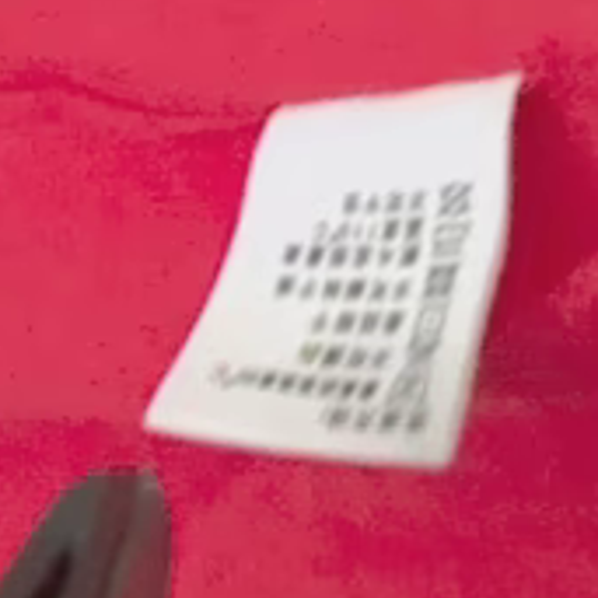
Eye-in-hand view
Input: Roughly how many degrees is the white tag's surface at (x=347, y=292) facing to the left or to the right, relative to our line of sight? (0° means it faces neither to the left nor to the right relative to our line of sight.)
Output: Left by 31 degrees.
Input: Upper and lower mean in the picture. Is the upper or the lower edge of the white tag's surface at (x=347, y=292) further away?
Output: Upper.
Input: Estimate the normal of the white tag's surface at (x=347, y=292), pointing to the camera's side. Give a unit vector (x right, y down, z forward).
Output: [-0.52, -0.27, -0.81]
